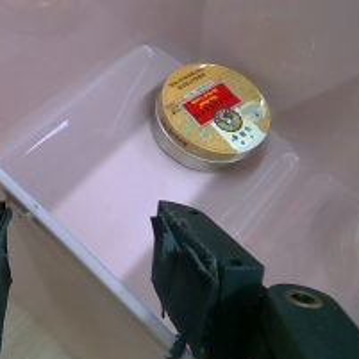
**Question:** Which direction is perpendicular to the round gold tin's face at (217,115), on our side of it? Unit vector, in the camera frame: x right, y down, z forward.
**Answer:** (0.34, -0.44, -0.83)

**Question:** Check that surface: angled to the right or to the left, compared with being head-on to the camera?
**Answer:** to the right

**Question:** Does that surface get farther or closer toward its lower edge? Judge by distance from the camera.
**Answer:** closer

